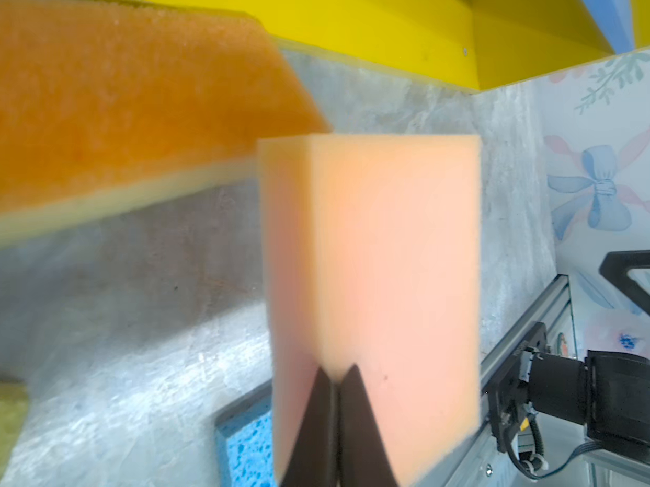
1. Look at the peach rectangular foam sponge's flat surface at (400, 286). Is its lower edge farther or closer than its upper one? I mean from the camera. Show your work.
Normal (right, down, forward): [0.60, 0.17, -0.78]
Result: farther
